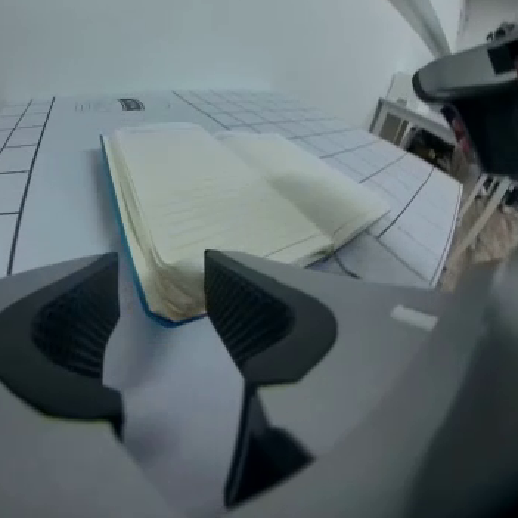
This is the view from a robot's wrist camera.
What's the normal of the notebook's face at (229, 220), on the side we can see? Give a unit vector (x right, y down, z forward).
(0.32, -0.55, -0.77)
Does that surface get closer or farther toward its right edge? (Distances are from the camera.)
farther
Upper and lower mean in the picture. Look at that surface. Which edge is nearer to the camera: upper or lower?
the lower edge
